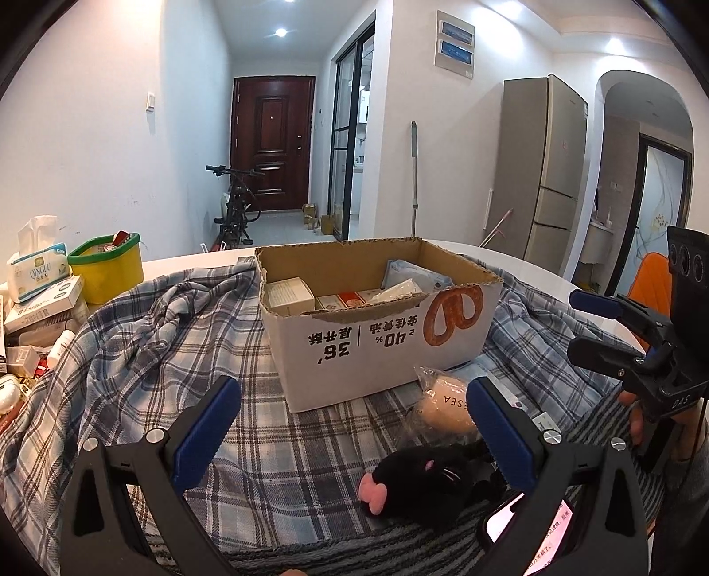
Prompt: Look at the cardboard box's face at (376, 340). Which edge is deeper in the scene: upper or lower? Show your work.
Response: Normal (right, down, forward): (0.39, 0.40, -0.83)
Result: the lower edge

